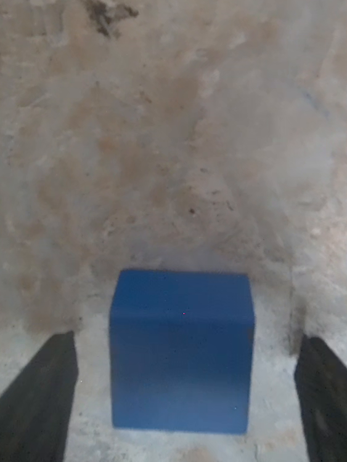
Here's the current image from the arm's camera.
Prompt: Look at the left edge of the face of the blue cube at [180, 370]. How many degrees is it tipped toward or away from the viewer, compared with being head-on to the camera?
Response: Away from the viewer by 2 degrees.

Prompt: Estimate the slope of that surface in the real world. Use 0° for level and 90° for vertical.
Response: 4 degrees.

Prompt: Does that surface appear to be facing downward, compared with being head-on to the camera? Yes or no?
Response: Yes.

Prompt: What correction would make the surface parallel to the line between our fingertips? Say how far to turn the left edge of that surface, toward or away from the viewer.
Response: Turn it toward the viewer by 2 degrees.

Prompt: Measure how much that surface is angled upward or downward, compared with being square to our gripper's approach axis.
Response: Upward by 14 degrees.

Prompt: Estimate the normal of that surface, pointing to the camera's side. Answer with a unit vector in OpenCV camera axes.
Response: x=-0.05, y=0.45, z=-0.89

